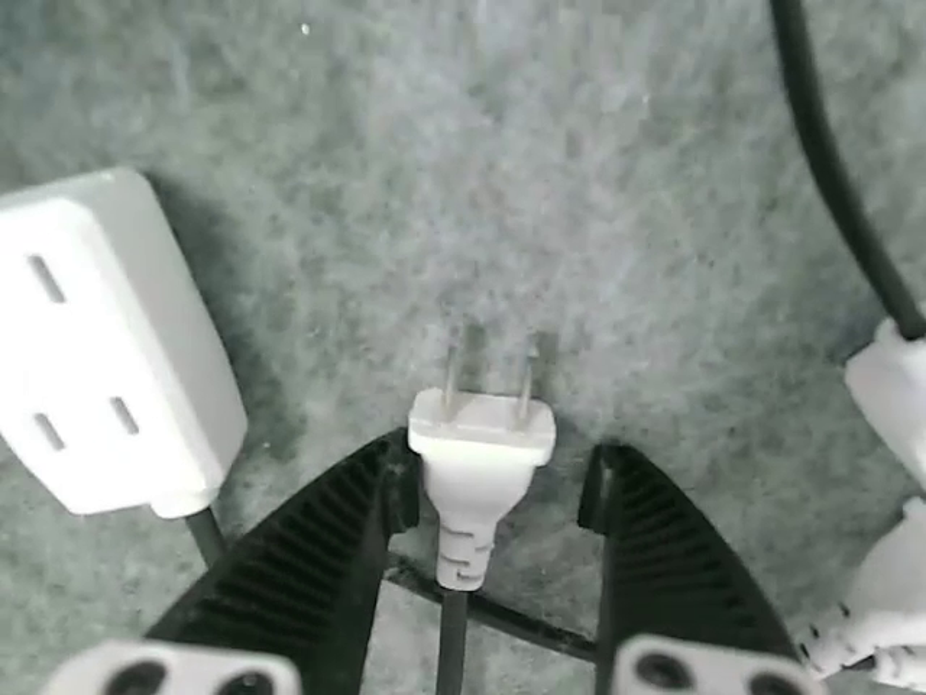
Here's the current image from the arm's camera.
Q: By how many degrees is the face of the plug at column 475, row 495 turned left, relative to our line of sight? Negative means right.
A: 9
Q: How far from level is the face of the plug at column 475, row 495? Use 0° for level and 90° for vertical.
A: 11°
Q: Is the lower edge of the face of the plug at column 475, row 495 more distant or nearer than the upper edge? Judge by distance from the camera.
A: More distant
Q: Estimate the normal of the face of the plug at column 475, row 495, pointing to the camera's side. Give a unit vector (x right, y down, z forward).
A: x=-0.12, y=0.57, z=-0.81
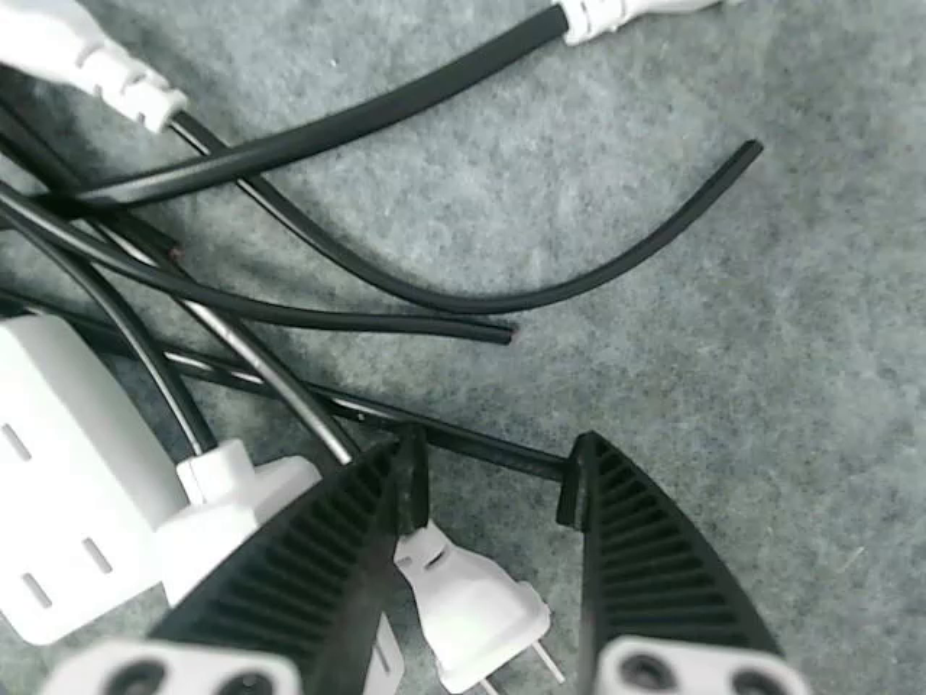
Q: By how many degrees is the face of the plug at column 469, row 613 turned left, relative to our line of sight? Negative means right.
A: -8
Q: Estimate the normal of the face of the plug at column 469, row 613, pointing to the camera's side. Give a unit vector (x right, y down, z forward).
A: x=0.12, y=0.05, z=-0.99
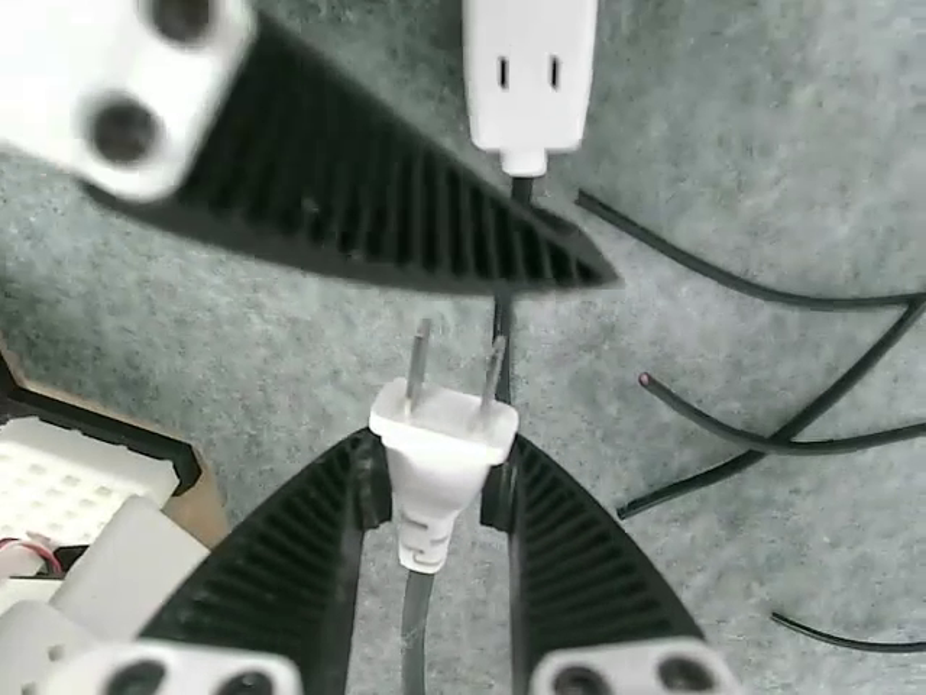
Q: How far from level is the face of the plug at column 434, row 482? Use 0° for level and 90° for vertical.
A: 16°
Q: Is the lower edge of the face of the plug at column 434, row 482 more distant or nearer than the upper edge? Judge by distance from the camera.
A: More distant
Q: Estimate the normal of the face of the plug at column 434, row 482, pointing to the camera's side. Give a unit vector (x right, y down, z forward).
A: x=-0.23, y=0.61, z=-0.76
